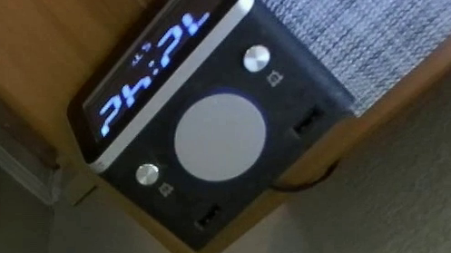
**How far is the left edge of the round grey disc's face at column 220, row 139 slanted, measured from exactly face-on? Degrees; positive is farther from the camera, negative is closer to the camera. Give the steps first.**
Normal (right, down, forward): (0.11, 0.31, -0.94)
Result: -7

